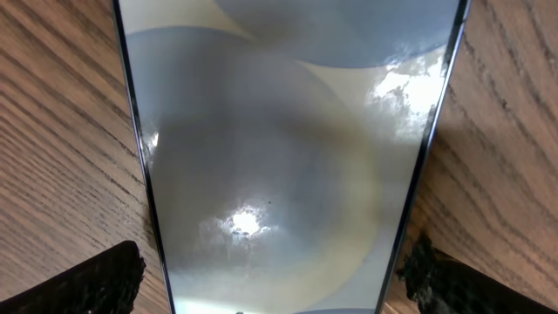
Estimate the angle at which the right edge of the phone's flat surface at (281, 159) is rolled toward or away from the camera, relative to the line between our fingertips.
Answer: toward by 5°
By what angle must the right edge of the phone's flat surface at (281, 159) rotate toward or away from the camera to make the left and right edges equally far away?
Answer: turn it away from the camera by 5°
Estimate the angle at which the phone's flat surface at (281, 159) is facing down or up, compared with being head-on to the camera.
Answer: down by 25°
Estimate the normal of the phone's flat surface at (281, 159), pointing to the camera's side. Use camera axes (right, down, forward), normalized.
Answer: [-0.09, 0.41, -0.91]
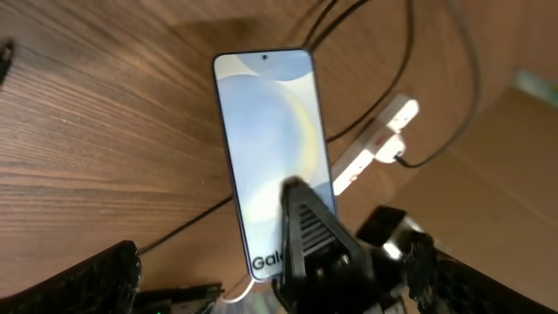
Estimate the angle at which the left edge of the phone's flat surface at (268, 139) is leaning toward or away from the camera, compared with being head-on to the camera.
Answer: toward by 18°
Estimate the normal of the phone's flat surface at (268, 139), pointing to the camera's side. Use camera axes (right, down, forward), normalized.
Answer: [0.34, 0.03, -0.94]
